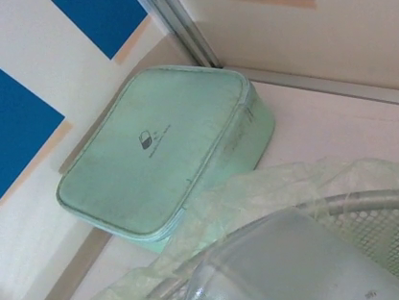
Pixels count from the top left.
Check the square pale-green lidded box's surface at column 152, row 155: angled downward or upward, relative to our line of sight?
up

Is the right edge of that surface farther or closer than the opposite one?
closer

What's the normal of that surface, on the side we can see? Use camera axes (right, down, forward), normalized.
x=-0.53, y=-0.54, z=-0.65

